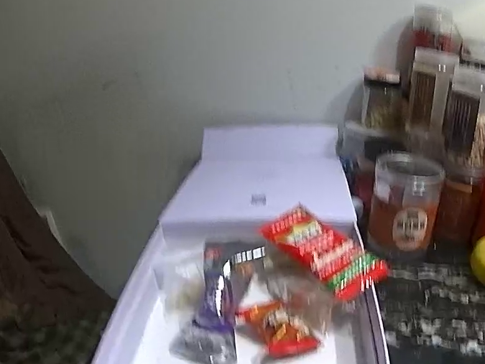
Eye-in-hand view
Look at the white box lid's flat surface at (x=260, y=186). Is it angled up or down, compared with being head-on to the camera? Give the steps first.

Normal (right, down, forward): [-0.07, -0.93, -0.37]
Result: Up.

